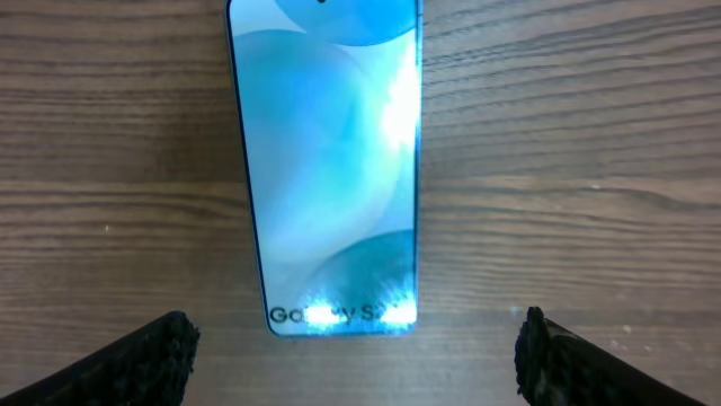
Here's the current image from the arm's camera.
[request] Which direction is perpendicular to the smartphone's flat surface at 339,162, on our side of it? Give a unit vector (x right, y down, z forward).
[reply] (-0.01, 0.30, -0.95)
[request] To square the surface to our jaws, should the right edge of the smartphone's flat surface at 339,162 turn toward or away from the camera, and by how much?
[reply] 0°.
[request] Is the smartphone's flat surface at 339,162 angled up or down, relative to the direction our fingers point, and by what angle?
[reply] Up by 8°.
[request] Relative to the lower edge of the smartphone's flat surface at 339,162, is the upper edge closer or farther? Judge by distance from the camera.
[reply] Closer.
